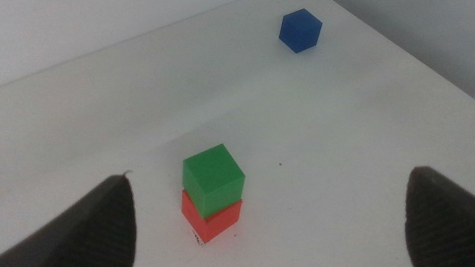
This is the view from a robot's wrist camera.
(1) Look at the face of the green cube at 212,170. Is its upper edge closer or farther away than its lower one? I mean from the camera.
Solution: Farther away
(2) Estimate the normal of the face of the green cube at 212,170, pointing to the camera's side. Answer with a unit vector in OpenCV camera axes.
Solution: (0.08, -0.58, -0.81)
